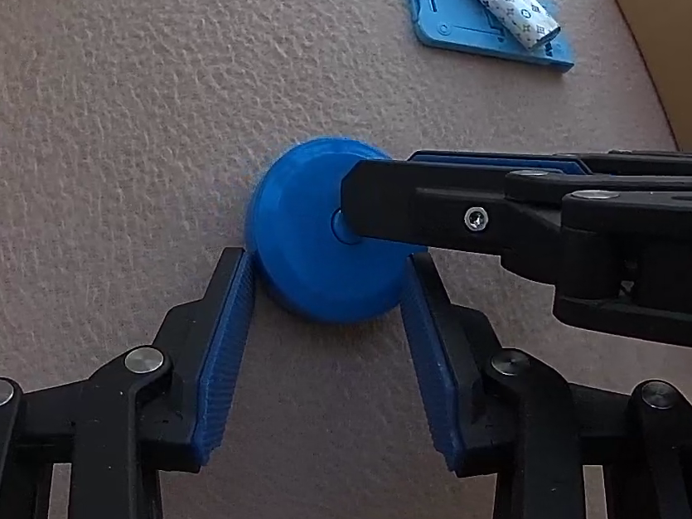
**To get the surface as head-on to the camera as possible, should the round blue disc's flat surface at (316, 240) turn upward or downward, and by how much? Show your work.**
Normal (right, down, forward): [0.36, -0.18, -0.92]
Result: Turn it 13° down.

